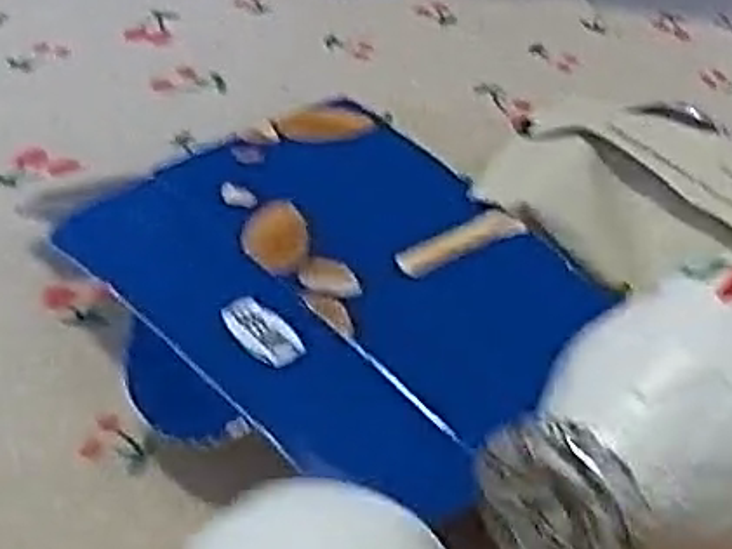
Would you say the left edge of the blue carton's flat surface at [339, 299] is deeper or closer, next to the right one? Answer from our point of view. Closer.
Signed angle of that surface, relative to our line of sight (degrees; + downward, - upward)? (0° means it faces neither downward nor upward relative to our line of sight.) -45
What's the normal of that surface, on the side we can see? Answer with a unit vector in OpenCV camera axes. x=0.16, y=-0.72, z=-0.68
